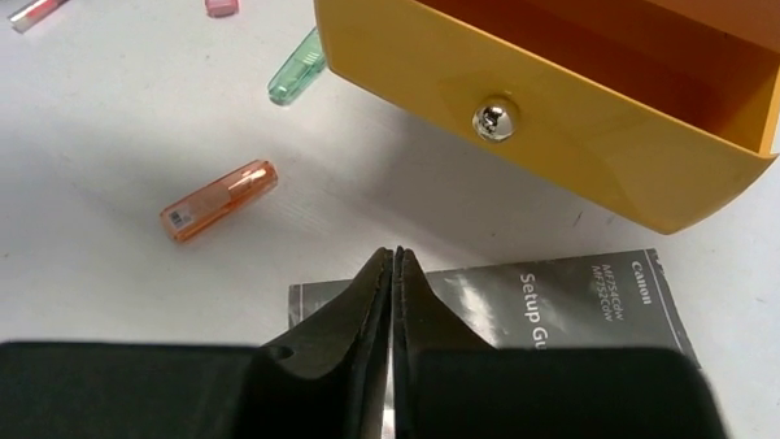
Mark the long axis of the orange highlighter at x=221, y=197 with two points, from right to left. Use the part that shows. x=273, y=166 and x=166, y=230
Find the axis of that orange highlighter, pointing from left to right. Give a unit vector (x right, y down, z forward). x=0.77, y=-0.55, z=0.32
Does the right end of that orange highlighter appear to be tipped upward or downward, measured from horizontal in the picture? up
